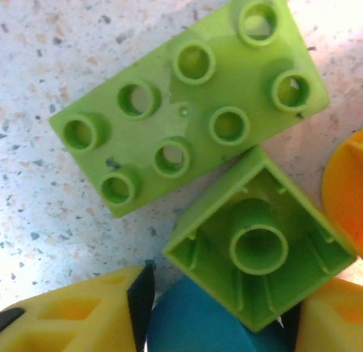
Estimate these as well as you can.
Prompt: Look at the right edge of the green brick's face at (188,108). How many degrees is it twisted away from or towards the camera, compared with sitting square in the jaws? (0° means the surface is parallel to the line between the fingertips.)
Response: 1° towards

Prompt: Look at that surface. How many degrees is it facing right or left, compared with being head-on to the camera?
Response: 6° left

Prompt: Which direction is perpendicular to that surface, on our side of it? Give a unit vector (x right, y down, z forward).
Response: x=-0.13, y=0.27, z=-0.95

